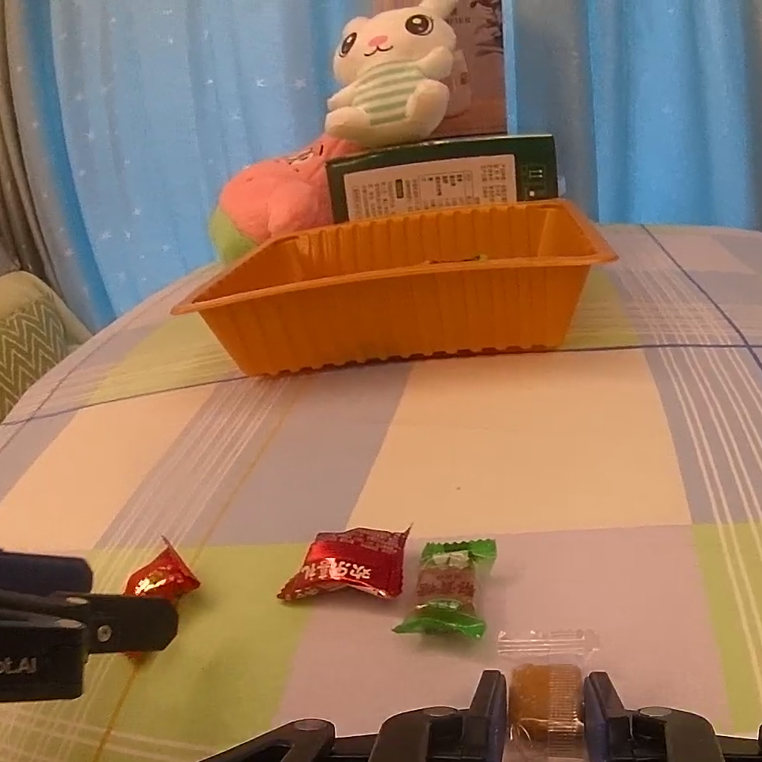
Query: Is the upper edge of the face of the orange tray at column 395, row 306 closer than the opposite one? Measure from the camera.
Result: Yes
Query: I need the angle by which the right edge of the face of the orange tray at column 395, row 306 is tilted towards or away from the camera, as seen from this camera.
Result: Towards by 6°
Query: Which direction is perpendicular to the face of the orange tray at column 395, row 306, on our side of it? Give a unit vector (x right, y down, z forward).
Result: x=-0.08, y=0.73, z=-0.67
